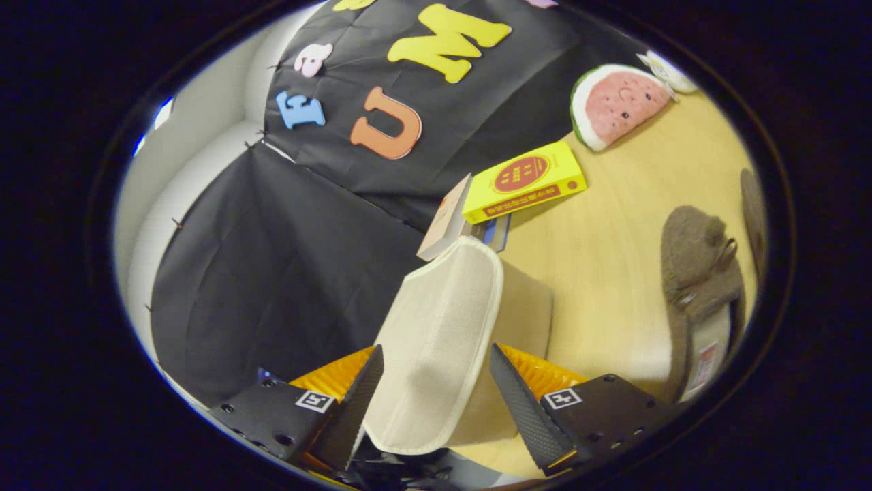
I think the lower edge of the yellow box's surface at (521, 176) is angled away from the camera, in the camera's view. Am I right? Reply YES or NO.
NO
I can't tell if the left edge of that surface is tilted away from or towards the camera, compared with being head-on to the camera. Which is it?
Away
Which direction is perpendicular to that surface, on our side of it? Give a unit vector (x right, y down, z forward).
x=-0.66, y=-0.57, z=-0.50
